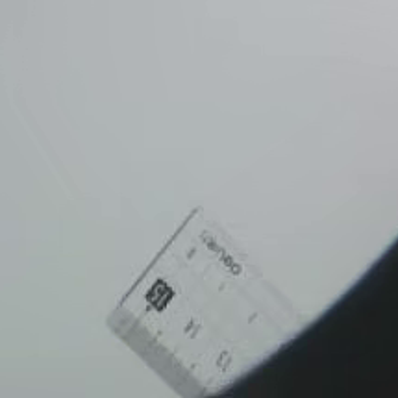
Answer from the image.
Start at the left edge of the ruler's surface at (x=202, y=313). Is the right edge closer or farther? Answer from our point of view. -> Farther.
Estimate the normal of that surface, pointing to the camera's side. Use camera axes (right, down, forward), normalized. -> x=0.56, y=-0.13, z=-0.82
